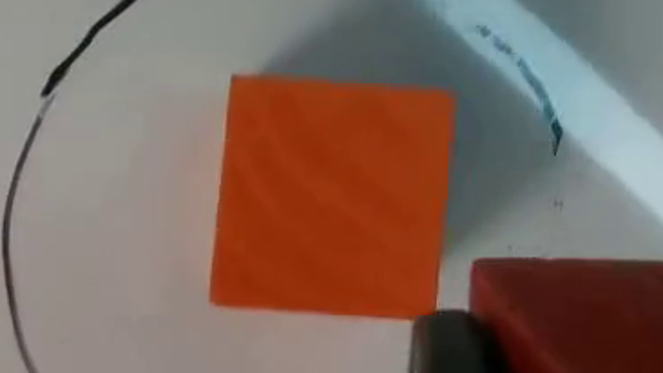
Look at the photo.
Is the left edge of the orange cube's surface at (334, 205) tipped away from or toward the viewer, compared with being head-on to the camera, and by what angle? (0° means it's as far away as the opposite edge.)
4 deg toward
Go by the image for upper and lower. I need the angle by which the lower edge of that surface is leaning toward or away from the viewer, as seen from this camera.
1 deg away
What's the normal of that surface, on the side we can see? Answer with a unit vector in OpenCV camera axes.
(0.06, 0.01, -1.00)
